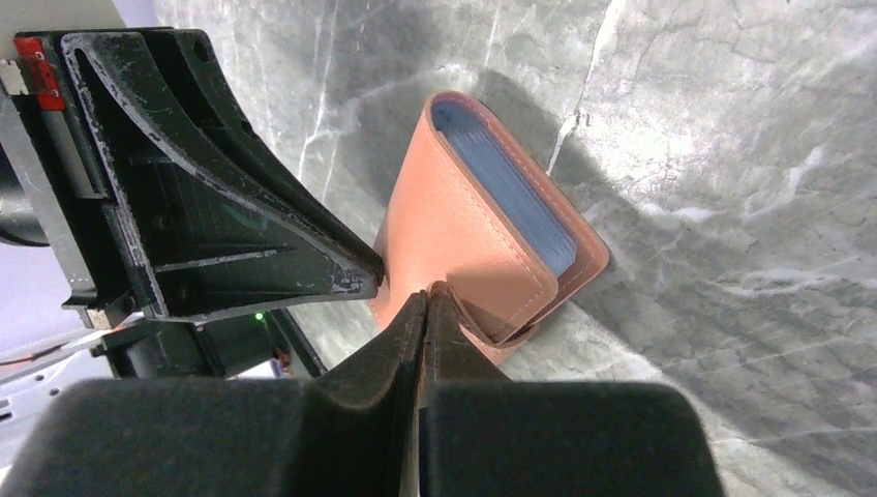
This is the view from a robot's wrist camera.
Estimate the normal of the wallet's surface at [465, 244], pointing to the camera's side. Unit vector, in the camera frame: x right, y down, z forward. x=-0.77, y=0.25, z=-0.58
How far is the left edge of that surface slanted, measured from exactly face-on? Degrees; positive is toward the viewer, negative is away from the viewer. -49
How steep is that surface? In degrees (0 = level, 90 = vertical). 5 degrees.
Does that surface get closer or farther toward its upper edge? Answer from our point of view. Closer.
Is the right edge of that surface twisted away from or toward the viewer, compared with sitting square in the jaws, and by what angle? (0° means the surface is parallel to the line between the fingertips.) Toward by 49 degrees.
